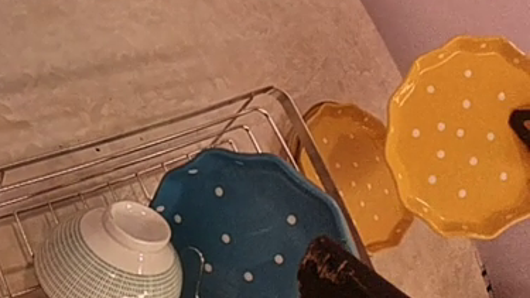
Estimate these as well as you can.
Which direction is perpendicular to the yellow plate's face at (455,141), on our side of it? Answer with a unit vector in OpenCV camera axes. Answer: x=-0.14, y=-0.06, z=-0.99
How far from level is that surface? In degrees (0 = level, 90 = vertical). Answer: 50 degrees
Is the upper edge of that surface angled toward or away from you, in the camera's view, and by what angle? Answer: away by 4 degrees
